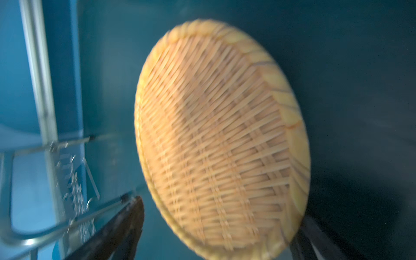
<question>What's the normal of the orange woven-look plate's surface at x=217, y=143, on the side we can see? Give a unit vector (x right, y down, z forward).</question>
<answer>[-0.63, 0.12, -0.77]</answer>
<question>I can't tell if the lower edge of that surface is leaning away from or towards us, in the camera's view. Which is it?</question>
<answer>Away.</answer>
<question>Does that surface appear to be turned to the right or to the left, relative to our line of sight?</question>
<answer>Left.</answer>
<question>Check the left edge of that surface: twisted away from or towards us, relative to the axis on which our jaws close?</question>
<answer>Away.</answer>
